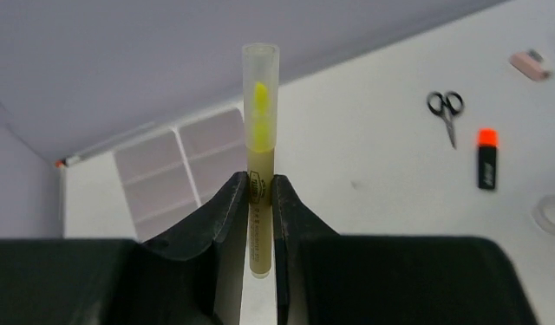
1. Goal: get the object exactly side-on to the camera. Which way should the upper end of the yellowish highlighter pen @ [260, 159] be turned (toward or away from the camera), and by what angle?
turn it 36° away from the camera
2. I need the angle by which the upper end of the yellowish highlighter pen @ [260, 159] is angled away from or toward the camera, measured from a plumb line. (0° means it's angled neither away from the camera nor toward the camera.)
21° away
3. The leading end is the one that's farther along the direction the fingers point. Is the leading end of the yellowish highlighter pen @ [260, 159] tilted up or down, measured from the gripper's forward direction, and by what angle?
69° up
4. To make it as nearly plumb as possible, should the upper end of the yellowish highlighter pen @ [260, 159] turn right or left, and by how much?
turn it 19° left
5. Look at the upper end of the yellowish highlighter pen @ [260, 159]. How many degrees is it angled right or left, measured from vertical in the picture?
1° left
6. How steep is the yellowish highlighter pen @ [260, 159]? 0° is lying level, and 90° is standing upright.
63°
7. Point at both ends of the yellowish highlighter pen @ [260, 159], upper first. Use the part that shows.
[259, 43] and [261, 277]
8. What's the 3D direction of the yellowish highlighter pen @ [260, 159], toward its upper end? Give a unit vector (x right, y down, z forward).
x=0.02, y=-0.84, z=-0.54
